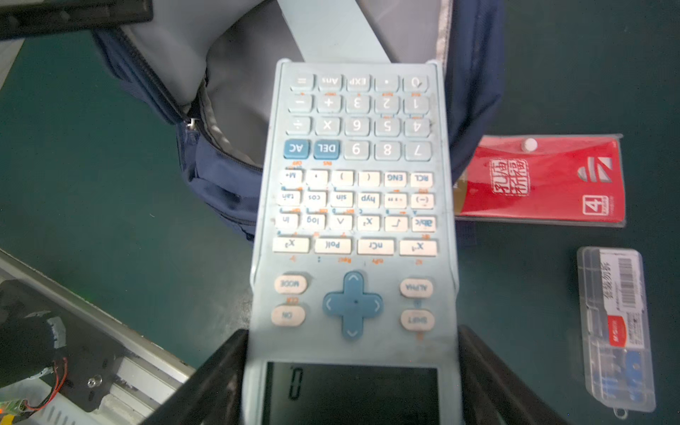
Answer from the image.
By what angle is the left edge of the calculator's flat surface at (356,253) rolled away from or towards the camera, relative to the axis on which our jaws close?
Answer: 1 deg towards the camera
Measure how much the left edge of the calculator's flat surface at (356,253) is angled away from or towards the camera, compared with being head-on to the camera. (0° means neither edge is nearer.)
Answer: 4 deg towards the camera
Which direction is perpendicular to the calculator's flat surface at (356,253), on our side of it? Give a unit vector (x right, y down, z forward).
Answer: [0.01, -0.23, -0.97]
